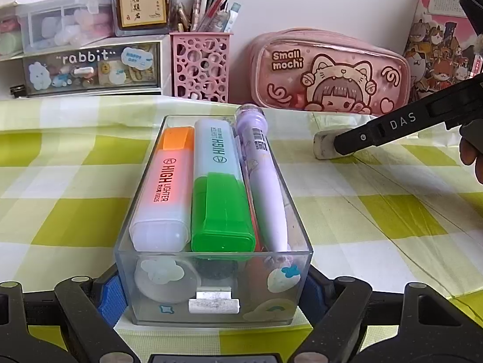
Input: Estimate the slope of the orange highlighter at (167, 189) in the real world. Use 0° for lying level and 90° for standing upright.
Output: 0 degrees
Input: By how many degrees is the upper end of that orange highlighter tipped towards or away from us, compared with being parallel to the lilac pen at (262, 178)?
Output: 5 degrees away
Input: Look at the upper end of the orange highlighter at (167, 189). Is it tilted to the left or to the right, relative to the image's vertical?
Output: right
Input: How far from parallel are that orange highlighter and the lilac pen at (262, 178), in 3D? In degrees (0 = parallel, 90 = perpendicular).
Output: 5 degrees
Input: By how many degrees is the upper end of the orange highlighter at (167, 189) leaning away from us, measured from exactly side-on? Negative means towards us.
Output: 62
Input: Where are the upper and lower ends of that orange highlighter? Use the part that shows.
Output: (181, 124) and (155, 255)
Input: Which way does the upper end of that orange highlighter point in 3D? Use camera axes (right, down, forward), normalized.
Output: x=-0.09, y=-0.49, z=0.87
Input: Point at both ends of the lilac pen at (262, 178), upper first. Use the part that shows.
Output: (245, 104) and (278, 253)
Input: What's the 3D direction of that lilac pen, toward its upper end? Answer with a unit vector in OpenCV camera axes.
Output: x=-0.07, y=-0.57, z=0.82
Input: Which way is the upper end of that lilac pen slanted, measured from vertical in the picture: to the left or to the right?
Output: left
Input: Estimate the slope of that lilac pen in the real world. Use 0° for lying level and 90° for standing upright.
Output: 6 degrees
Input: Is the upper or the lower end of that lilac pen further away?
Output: upper
